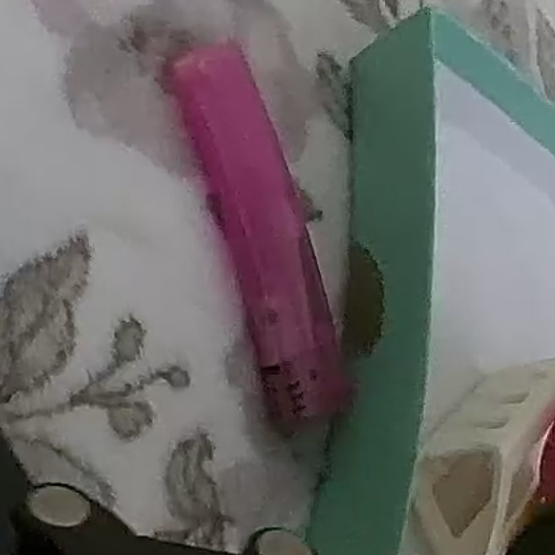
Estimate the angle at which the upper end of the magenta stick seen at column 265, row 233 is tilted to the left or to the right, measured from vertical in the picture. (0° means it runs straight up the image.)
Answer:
Left by 17 degrees.
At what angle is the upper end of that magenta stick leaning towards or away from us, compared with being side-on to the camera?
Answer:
Towards by 1 degree.
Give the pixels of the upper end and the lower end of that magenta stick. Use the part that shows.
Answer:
column 198, row 46 and column 311, row 426
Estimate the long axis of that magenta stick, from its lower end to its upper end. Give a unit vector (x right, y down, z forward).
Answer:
(-0.31, -0.95, -0.06)
